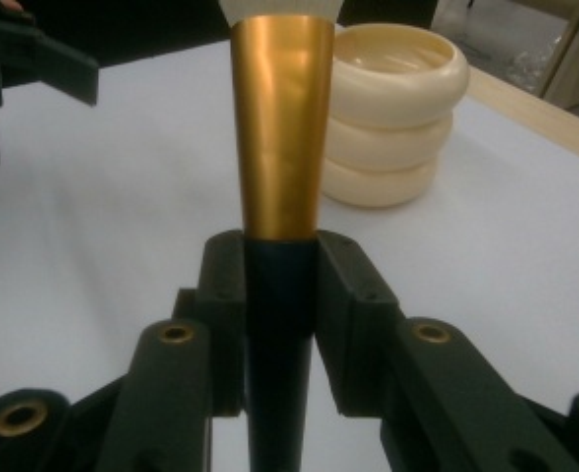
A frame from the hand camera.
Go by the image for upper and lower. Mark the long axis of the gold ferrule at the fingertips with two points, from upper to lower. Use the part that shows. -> x=279, y=15 and x=279, y=239
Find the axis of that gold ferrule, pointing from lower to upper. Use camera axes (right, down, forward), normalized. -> x=0.01, y=-0.96, z=-0.29
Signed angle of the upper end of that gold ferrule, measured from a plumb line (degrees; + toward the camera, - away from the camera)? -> -29
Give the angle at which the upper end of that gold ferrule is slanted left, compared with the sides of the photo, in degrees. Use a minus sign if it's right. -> 0
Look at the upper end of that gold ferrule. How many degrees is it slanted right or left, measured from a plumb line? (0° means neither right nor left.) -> Left by 3°.
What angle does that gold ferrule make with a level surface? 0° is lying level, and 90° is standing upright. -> 61°.
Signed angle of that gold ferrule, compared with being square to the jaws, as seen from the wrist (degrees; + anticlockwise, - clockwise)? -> 2
